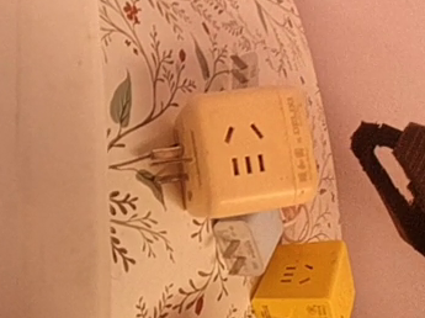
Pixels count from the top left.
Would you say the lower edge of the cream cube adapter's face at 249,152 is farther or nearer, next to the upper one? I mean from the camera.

Nearer

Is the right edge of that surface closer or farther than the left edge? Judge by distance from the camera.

Farther

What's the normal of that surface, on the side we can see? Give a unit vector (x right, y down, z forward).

x=0.25, y=-0.12, z=-0.96

